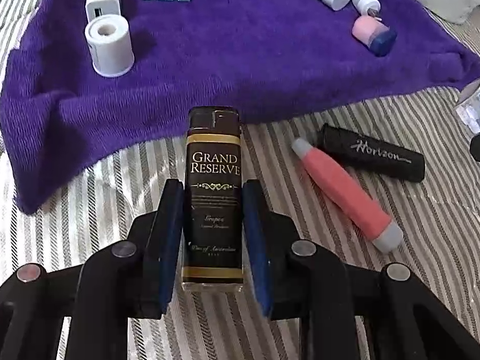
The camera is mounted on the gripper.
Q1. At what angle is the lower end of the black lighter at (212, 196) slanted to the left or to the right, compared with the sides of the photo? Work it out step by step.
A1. Ends: lower (210, 286); upper (213, 106)
Result: 1° left

